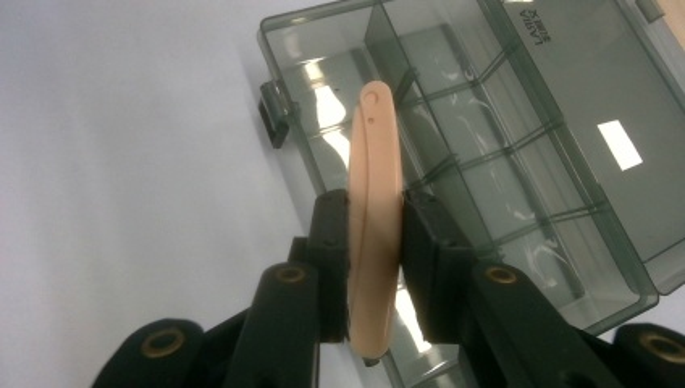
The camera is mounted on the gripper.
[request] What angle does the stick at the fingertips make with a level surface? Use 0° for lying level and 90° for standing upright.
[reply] 16 degrees
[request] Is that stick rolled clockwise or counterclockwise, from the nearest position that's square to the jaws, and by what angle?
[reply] 0 degrees
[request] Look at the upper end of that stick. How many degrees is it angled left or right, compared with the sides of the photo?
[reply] 1 degree right
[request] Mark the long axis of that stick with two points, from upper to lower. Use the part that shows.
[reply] (376, 81) and (371, 358)
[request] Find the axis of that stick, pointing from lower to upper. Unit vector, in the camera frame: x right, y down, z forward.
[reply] [0.01, -1.00, -0.06]
